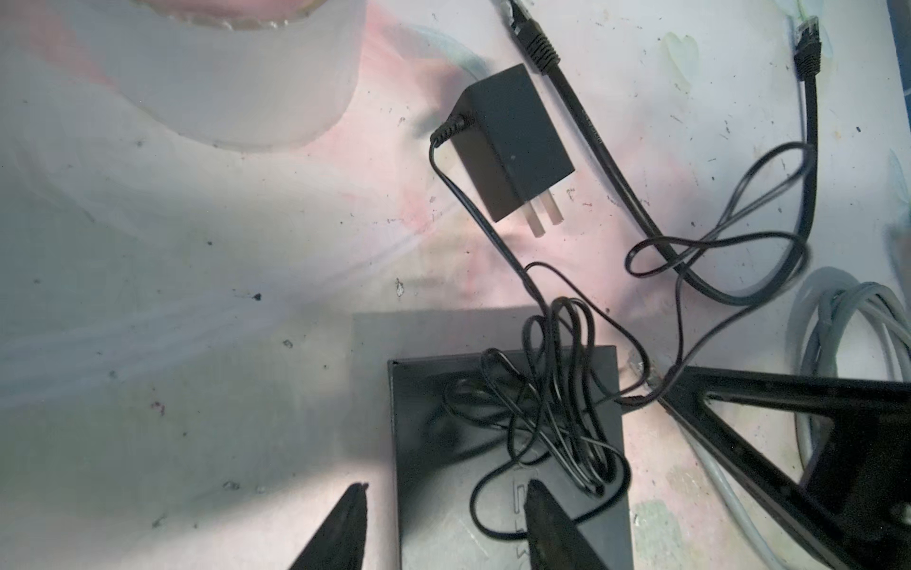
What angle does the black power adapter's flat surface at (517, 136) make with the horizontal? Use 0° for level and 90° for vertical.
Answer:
3 degrees
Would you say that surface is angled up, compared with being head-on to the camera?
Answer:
Yes
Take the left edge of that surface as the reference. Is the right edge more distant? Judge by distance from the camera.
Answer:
Yes
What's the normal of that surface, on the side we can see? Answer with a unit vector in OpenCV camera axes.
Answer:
[0.34, -0.11, -0.93]
